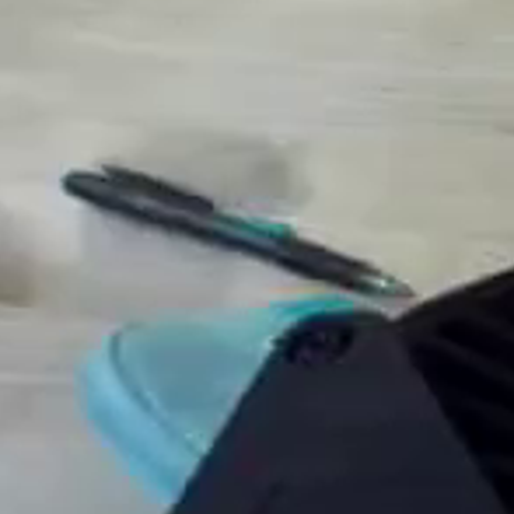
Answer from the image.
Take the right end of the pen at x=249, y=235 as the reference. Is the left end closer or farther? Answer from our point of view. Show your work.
Ends: left x=68, y=170; right x=411, y=294
Axis, right to left (right, down, forward): [-0.74, -0.33, 0.59]
Result: Farther
